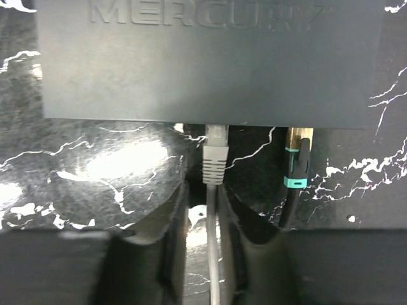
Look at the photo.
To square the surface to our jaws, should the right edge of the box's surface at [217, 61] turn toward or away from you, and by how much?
turn it toward me by 1 degree
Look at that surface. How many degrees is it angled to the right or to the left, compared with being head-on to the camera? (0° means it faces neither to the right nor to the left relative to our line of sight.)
right by 4 degrees
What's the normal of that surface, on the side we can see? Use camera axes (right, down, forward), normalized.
x=0.01, y=0.20, z=-0.98
